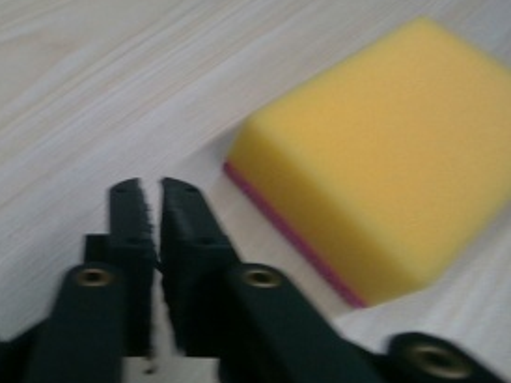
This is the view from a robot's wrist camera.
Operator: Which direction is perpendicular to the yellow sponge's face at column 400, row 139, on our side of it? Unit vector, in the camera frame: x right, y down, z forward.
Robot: x=0.34, y=-0.48, z=-0.81
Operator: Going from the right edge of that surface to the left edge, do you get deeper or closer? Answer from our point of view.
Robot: Closer.
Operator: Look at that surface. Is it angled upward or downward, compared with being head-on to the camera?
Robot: Up.
